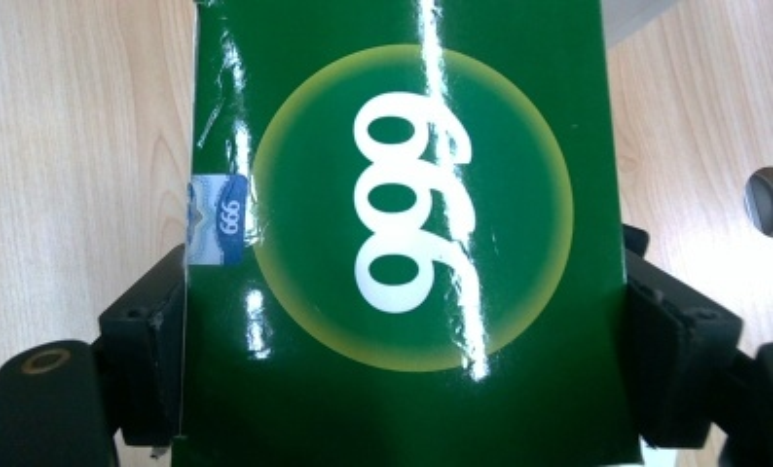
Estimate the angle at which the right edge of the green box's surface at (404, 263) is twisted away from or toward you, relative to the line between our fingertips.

0 deg

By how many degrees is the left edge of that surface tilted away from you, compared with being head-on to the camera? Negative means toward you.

-7

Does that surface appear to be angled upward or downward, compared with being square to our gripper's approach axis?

up

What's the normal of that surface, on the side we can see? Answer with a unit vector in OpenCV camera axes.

x=0.08, y=-0.08, z=-0.99

